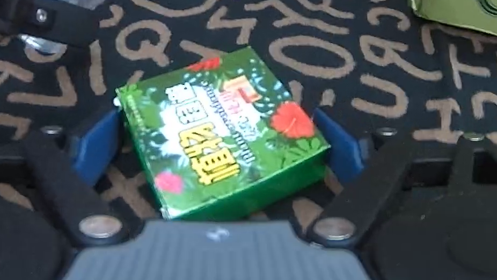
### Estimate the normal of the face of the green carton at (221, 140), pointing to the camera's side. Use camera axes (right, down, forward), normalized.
[0.05, -0.52, -0.85]

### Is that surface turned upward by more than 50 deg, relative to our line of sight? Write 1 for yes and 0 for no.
0

